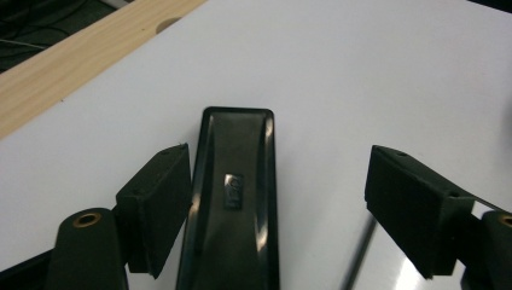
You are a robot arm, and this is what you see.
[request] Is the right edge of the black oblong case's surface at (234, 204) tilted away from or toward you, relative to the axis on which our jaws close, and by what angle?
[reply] 3° away
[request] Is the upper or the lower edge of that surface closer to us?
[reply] lower
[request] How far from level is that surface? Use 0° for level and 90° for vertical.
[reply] 1°
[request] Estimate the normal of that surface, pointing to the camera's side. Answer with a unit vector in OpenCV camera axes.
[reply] x=0.06, y=-0.52, z=-0.85
